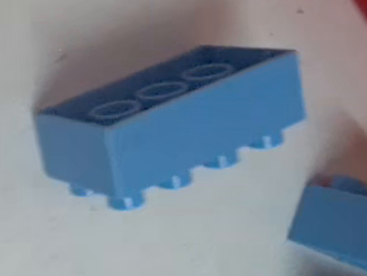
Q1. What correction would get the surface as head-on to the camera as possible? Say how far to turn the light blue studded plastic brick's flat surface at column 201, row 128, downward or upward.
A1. turn it up by 9°

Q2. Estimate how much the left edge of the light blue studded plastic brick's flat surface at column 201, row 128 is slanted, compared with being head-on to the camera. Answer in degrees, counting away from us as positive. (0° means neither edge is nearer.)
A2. -44

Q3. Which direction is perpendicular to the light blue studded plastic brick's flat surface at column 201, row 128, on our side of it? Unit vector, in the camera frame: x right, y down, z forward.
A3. [0.68, 0.12, -0.72]

